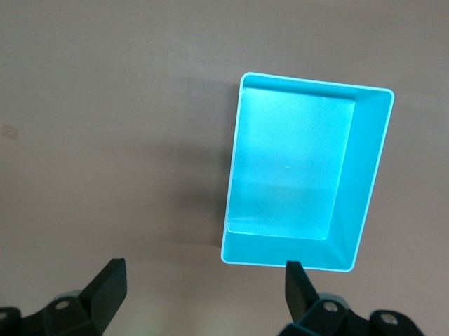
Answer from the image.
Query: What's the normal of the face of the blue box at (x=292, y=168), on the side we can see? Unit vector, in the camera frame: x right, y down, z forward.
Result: x=0.02, y=0.21, z=-0.98
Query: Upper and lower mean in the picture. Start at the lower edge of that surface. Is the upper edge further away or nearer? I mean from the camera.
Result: nearer
